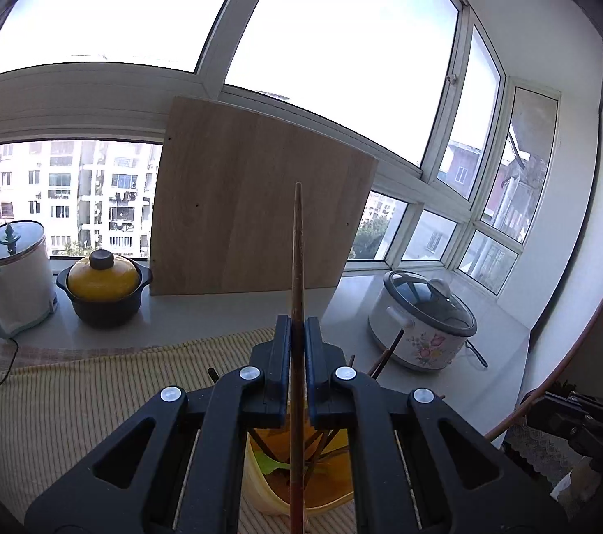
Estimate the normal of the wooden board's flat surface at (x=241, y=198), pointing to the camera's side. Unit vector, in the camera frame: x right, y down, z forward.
x=0.53, y=0.45, z=-0.72
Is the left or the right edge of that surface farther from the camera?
Right
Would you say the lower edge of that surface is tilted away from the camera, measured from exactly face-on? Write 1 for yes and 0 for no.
1
